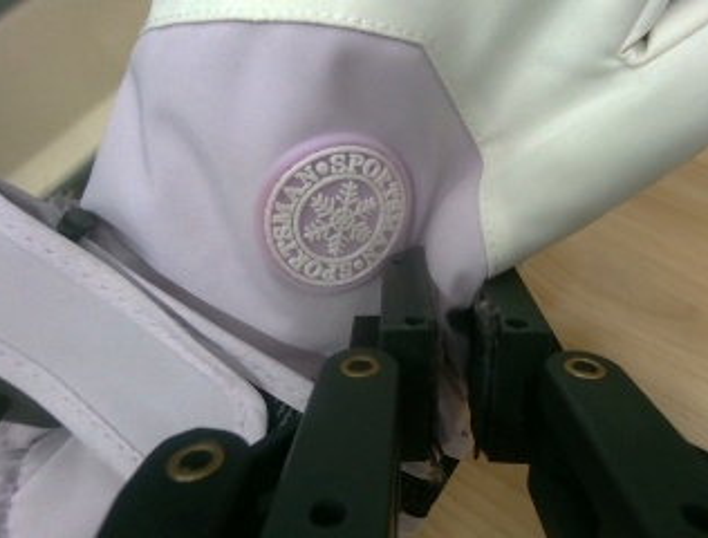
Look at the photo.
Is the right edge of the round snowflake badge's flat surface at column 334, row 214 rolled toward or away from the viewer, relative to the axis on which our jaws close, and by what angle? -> away by 12°
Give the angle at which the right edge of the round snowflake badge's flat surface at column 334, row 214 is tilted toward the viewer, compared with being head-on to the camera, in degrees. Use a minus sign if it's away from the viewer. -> -7
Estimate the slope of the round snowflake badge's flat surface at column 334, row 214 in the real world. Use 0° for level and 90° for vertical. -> 62°
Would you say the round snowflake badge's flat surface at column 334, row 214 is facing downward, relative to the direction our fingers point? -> yes
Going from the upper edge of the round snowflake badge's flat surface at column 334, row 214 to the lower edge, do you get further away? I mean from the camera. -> yes
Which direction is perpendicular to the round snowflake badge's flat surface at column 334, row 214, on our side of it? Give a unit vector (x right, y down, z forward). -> (0.14, 0.48, -0.86)
